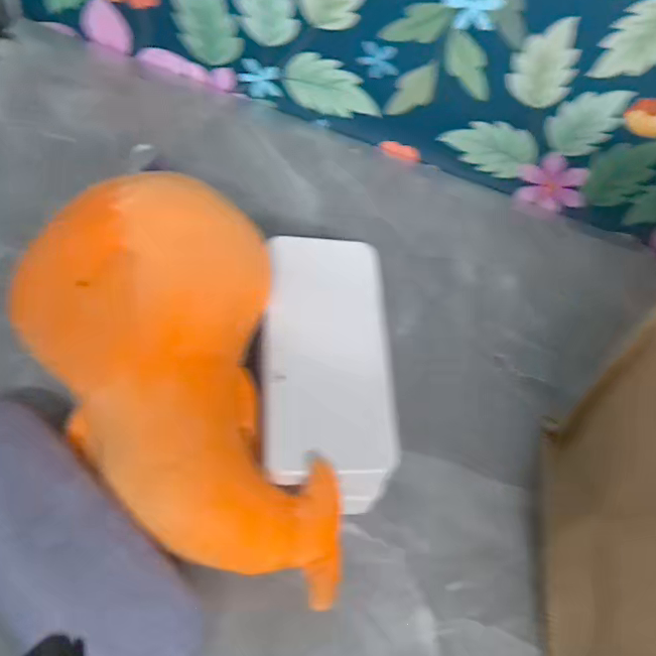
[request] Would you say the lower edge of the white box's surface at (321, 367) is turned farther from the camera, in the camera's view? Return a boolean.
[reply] False
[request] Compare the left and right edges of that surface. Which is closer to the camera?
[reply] The left edge
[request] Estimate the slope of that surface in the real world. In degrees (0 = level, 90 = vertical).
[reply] 1 degree
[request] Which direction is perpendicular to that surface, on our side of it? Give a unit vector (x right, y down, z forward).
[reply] [0.15, -0.53, -0.83]
